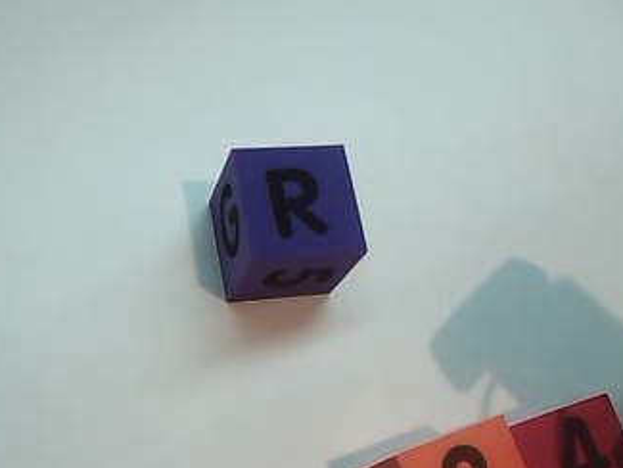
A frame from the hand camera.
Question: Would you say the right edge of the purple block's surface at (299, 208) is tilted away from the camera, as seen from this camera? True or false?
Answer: true

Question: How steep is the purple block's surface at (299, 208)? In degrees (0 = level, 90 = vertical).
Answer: 1 deg

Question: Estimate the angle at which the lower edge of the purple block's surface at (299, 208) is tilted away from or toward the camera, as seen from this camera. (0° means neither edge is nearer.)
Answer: 26 deg toward

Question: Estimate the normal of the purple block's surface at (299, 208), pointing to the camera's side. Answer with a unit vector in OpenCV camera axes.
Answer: x=0.29, y=-0.39, z=-0.87

